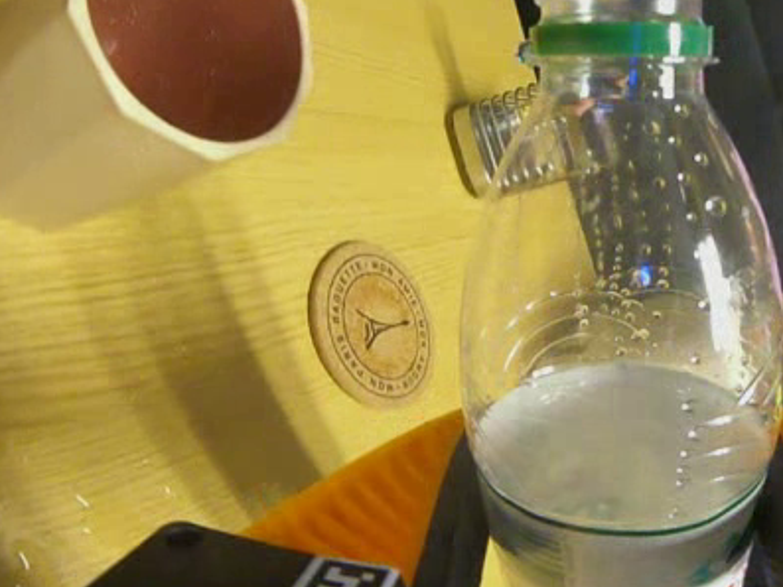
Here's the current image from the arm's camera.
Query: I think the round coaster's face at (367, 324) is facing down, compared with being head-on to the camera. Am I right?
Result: no
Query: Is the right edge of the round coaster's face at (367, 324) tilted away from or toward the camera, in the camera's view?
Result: away
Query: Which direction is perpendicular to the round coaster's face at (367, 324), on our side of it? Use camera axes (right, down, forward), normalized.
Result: (0.76, -0.26, -0.59)
